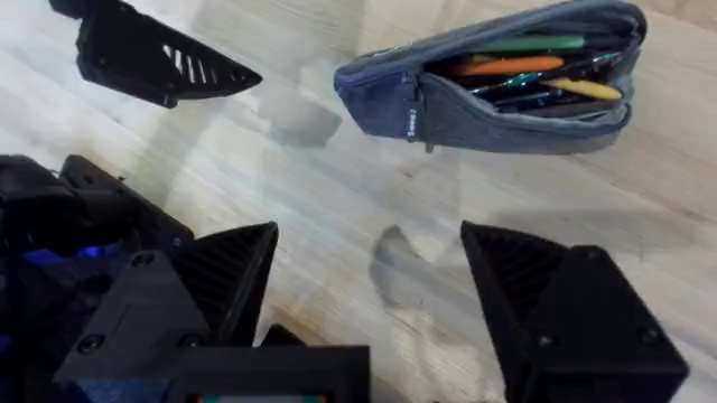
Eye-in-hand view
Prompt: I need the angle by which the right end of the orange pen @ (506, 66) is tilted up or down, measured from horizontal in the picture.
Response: up by 4 degrees

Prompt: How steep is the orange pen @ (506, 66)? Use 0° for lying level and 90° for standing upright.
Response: 2 degrees

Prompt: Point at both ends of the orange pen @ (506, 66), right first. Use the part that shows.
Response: (563, 62) and (454, 70)

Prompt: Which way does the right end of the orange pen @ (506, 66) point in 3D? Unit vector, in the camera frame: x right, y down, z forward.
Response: (0.94, 0.02, -0.33)

